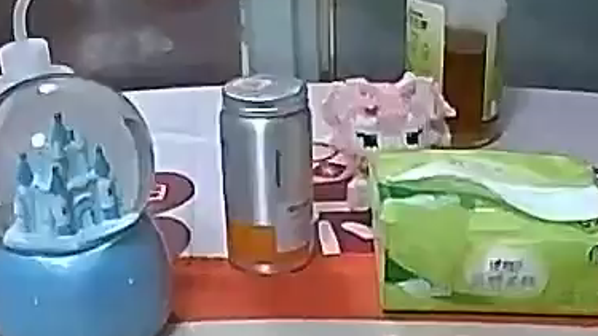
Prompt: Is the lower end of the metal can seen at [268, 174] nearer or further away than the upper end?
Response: Further away.

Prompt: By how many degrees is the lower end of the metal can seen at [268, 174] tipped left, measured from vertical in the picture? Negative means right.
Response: -5

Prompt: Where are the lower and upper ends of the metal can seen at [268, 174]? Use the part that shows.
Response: [277, 273] and [258, 75]

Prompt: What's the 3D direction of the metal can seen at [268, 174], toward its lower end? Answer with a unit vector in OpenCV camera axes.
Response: [0.07, 0.94, 0.34]

